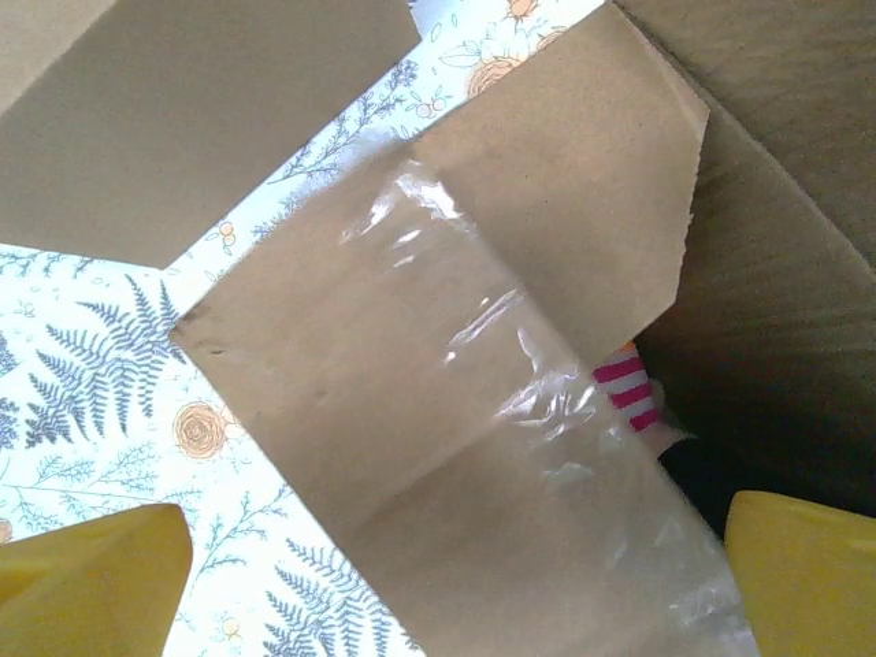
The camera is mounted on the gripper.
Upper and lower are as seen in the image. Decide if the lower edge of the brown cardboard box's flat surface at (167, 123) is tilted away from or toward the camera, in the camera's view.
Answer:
away from the camera
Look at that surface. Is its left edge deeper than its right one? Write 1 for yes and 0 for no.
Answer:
0
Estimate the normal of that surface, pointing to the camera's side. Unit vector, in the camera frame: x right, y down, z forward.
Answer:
x=0.60, y=0.80, z=-0.07
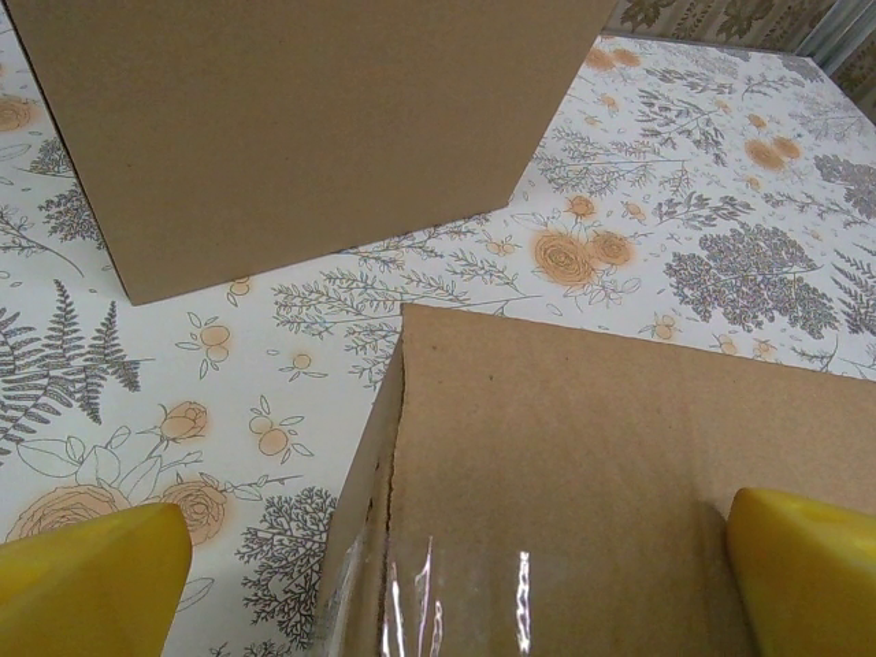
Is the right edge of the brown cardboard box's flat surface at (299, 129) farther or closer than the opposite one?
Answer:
farther
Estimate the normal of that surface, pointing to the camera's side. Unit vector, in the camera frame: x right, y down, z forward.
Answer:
x=0.48, y=0.82, z=-0.32
